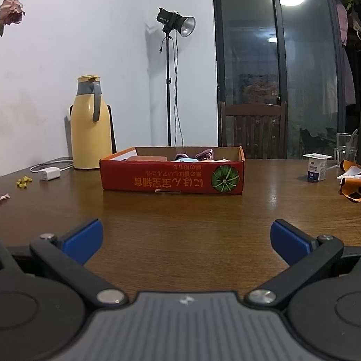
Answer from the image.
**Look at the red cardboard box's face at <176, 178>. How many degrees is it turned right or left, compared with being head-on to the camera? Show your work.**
Normal (right, down, forward): x=-0.19, y=0.30, z=-0.93
Result: 12 deg left.

